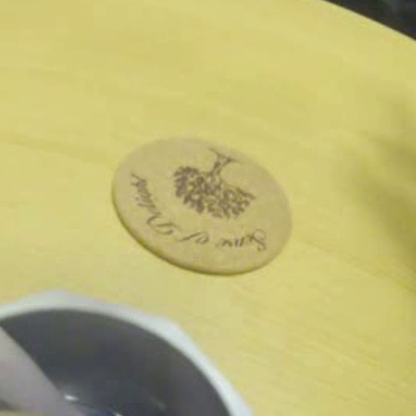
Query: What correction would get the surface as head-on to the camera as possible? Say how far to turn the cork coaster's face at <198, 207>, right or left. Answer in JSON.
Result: {"turn": "left", "degrees": 16}
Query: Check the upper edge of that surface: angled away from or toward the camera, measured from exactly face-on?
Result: away
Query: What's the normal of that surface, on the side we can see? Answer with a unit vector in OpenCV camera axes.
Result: (0.23, -0.60, -0.77)
